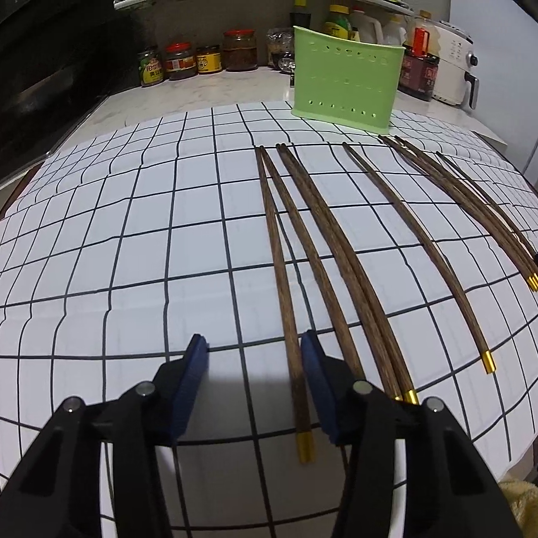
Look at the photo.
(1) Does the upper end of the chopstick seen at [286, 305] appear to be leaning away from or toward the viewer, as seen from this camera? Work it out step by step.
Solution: Ends: upper [257, 148]; lower [306, 463]
Axis, lower to upper (right, down, forward): (-0.11, -0.81, 0.57)
Result: Away.
